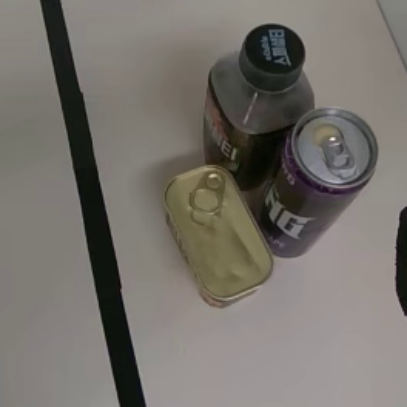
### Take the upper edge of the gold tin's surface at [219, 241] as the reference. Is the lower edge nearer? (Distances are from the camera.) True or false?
True.

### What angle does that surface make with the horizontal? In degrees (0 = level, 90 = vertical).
5°.

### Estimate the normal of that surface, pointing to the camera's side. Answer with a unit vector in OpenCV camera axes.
[0.00, -0.30, -0.95]

